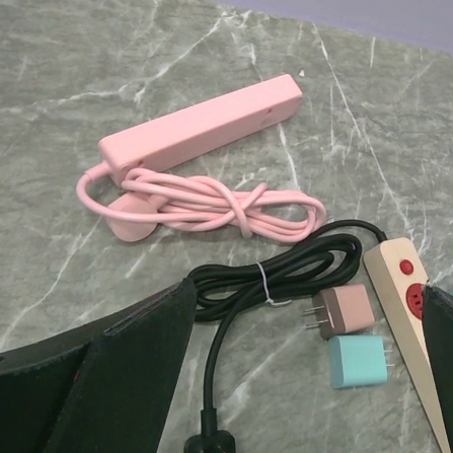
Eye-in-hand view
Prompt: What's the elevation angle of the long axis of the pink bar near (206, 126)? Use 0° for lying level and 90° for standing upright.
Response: 1 deg

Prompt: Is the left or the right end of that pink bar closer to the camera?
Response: the left end

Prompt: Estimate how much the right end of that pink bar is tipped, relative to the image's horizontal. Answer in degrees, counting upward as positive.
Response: 21

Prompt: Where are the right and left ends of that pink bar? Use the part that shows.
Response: (300, 90) and (106, 165)

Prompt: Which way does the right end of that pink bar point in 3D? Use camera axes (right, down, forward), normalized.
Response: (0.80, -0.46, 0.38)

